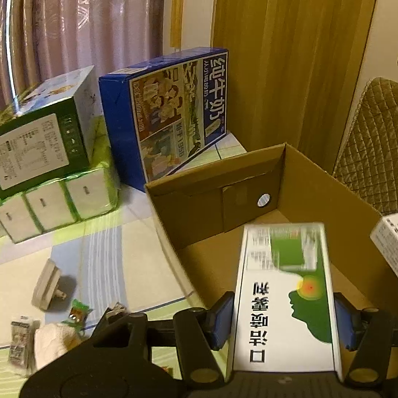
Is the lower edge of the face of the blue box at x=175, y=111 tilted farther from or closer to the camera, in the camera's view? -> Farther from the camera.
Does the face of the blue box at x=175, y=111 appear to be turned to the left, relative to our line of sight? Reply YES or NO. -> NO
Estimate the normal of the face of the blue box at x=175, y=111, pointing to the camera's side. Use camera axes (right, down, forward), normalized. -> x=0.79, y=0.31, z=-0.53
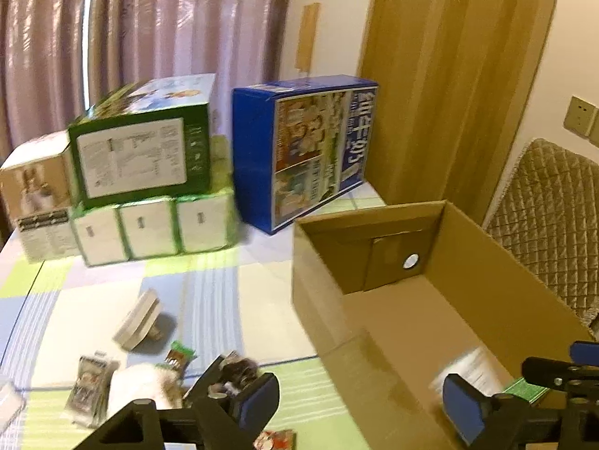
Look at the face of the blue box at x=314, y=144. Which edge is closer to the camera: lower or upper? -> The upper edge.
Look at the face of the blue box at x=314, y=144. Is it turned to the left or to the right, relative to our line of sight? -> To the right.
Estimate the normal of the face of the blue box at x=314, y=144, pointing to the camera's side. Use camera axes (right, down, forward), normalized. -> x=0.76, y=0.37, z=-0.54
